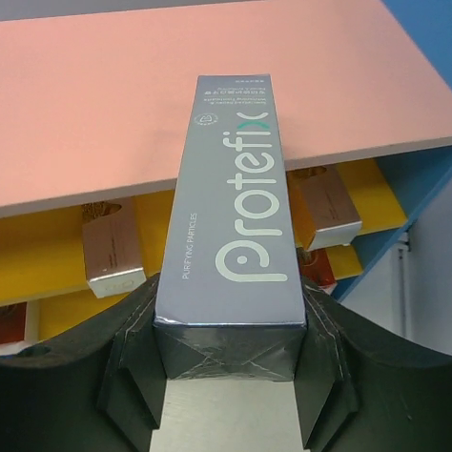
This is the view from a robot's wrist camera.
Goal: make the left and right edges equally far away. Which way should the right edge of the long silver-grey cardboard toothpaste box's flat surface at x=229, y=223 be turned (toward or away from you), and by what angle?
turn it 2° away from me
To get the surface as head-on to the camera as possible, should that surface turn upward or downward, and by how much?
turn it 45° down
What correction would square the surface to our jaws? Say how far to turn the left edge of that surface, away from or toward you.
turn it 2° toward me
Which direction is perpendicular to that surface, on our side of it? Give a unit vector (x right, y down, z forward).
x=-0.04, y=-0.70, z=-0.72
